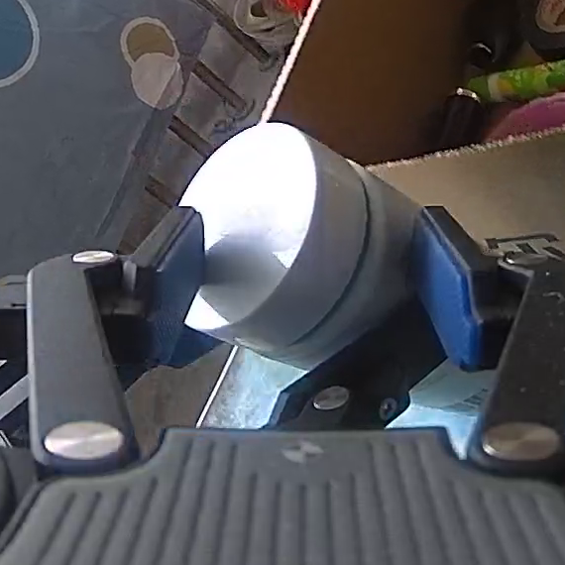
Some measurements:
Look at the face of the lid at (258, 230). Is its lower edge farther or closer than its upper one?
Closer
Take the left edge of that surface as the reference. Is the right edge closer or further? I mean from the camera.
Closer
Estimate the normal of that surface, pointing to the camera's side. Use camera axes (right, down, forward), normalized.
x=-0.66, y=-0.32, z=-0.68
